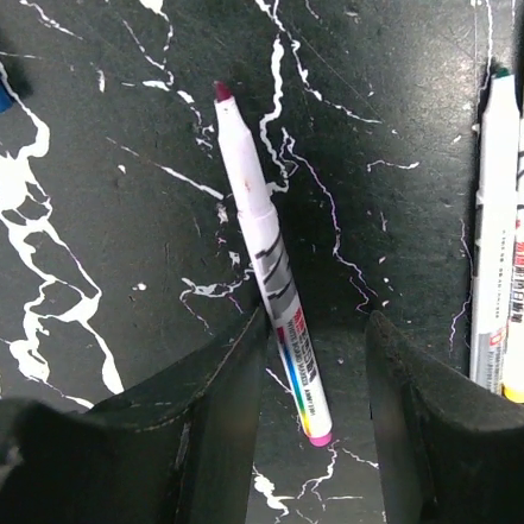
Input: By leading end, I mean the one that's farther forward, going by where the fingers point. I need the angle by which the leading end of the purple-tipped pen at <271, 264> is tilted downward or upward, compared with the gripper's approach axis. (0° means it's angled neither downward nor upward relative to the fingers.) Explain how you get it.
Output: Ends: upper <218, 82>; lower <325, 445>
Axis, lower to upper (right, down, forward): x=-0.25, y=-0.80, z=-0.54
Fingers: x=0.09, y=-0.77, z=0.63
Result: Upward by 75°
